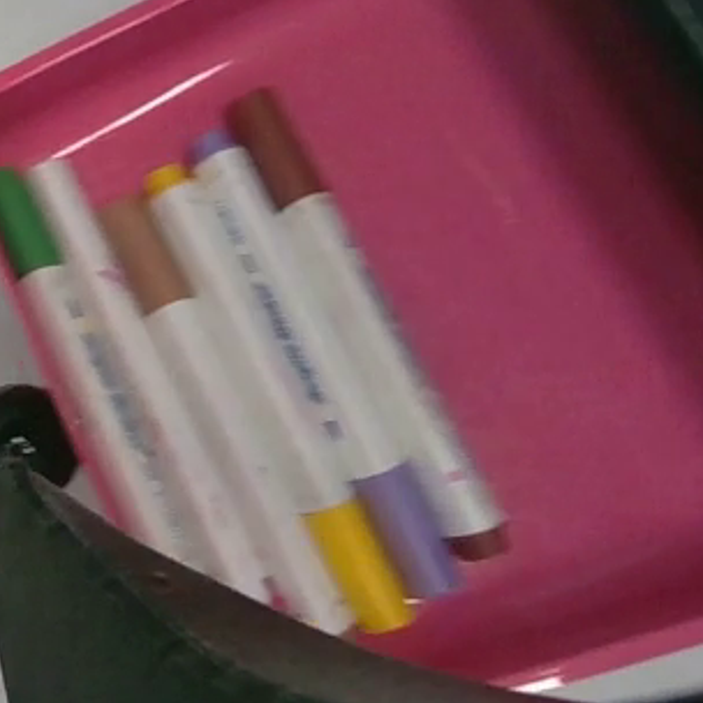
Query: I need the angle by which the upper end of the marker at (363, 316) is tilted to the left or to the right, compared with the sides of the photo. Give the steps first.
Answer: Ends: upper (244, 97); lower (491, 556)
Result: Left by 28 deg
